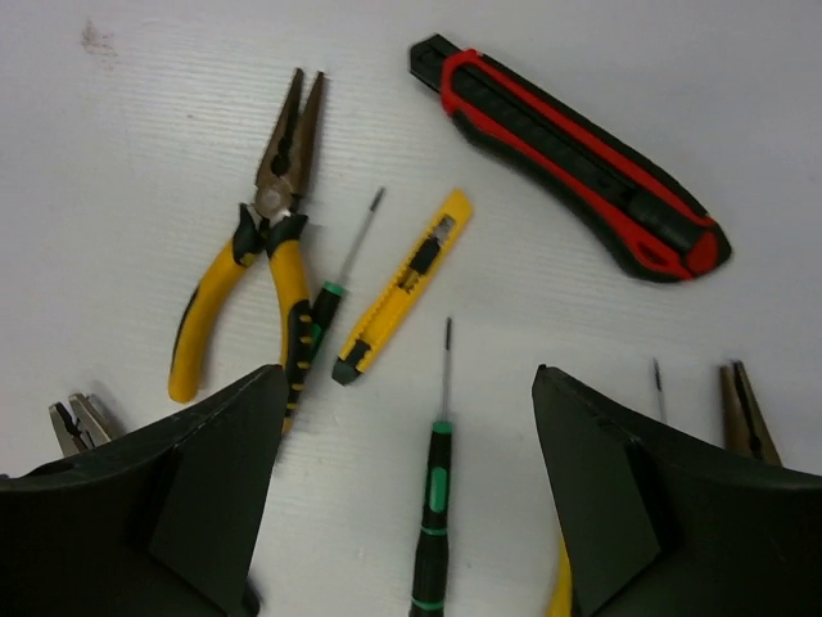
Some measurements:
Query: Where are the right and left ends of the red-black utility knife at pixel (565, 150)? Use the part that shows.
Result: (722, 265) and (414, 41)
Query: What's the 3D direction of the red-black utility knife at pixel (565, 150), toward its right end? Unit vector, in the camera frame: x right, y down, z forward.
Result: x=0.81, y=0.59, z=-0.01
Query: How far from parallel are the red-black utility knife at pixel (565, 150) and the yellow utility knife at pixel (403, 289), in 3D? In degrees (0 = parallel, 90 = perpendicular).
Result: 88°
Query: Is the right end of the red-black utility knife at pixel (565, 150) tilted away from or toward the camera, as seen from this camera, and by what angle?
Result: 3° away
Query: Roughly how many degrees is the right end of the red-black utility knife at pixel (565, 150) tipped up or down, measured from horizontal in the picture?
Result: 36° down
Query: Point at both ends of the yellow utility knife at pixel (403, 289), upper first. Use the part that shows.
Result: (468, 195) and (339, 383)
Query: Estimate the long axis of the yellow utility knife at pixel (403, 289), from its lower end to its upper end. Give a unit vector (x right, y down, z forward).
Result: x=0.56, y=-0.82, z=-0.09
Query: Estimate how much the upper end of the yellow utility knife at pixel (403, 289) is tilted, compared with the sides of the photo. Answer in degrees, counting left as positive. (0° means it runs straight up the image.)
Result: -34
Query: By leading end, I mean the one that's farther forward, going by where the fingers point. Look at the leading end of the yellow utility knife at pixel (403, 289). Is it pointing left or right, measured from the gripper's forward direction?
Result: right
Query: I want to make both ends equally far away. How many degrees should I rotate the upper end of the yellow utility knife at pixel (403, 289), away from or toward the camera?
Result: turn it 4° away from the camera
